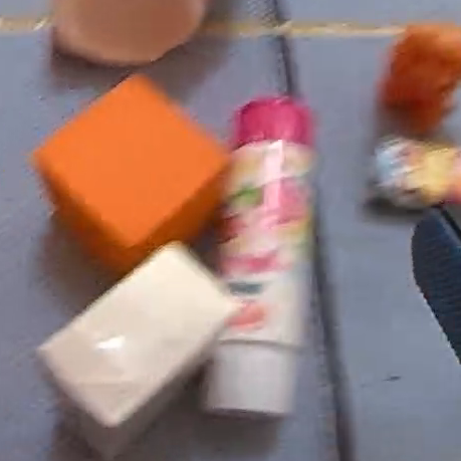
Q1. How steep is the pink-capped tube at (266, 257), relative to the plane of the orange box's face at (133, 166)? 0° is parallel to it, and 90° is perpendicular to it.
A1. 0 degrees

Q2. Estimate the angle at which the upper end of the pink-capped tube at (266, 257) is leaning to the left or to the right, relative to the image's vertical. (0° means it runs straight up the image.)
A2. Right by 3 degrees

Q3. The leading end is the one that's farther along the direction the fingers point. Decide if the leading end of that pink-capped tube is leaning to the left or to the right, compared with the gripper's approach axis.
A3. Right

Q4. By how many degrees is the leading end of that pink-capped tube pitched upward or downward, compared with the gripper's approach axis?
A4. Up by 35 degrees

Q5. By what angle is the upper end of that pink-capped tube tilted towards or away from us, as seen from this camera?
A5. Away by 21 degrees

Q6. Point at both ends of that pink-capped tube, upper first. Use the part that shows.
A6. (273, 96) and (254, 417)

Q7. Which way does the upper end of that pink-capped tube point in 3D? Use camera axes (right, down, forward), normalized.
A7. x=0.07, y=-0.92, z=0.38

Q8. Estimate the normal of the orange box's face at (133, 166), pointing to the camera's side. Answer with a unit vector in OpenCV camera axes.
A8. x=0.10, y=-0.37, z=-0.92

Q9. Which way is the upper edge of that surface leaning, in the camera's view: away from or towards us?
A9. Away

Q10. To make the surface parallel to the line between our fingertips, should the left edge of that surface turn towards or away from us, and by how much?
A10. 0 degrees

